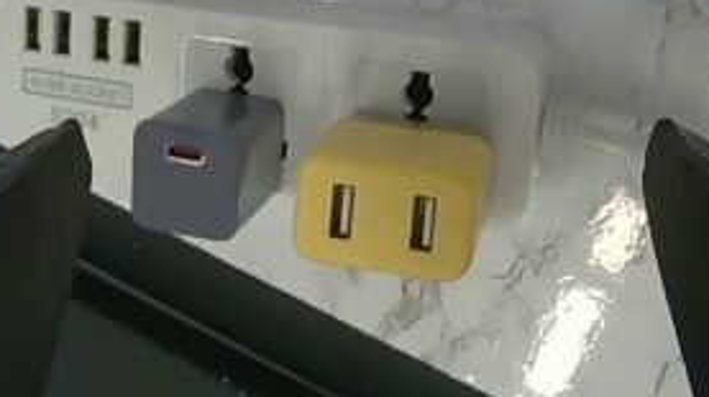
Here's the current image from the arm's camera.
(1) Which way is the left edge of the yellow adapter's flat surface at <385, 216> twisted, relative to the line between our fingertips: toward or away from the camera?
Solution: away
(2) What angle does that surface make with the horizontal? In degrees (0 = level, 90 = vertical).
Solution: 6 degrees
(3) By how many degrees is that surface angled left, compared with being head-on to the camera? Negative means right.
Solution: 10
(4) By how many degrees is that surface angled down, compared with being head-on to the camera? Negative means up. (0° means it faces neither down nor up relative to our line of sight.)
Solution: 15
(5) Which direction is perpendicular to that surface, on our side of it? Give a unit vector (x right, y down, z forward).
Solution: (-0.20, 0.24, -0.95)
